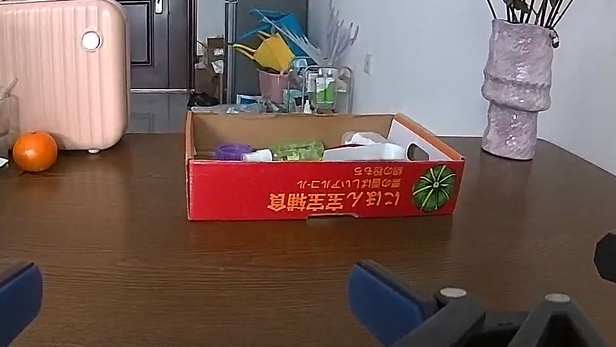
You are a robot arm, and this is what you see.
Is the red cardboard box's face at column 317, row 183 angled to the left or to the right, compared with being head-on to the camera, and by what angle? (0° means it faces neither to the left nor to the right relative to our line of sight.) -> Right by 15°.
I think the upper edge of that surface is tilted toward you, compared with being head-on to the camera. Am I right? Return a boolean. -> True
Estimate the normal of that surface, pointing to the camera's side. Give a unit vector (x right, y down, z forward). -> [0.22, 0.42, -0.88]
